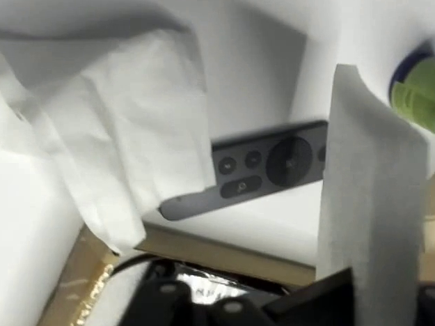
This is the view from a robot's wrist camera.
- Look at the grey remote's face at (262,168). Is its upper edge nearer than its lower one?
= Yep
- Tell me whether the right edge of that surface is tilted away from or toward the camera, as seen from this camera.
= Away from the camera
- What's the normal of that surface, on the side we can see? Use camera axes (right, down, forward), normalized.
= x=0.39, y=0.38, z=-0.84
